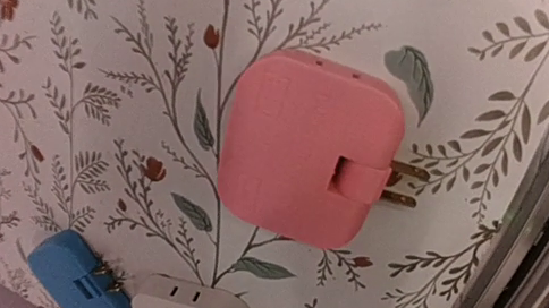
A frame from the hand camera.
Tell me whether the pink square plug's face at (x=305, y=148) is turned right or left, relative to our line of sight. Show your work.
Normal (right, down, forward): [-0.25, 0.40, -0.88]
Result: Left.
